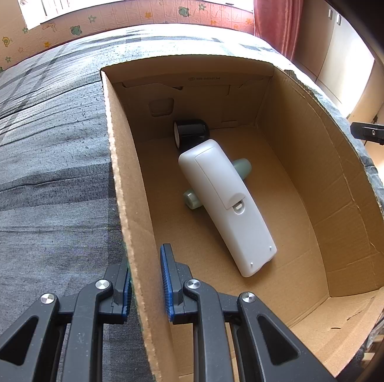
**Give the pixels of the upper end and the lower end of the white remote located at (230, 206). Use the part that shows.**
(193, 145) and (260, 271)

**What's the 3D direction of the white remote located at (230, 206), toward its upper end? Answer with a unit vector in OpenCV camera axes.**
[-0.51, -0.86, 0.03]

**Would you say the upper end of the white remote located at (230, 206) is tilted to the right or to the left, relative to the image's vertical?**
left

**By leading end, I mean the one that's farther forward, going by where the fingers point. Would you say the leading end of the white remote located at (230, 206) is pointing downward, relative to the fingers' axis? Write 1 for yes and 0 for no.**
0

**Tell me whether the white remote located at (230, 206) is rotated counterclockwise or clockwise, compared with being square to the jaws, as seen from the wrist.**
CCW

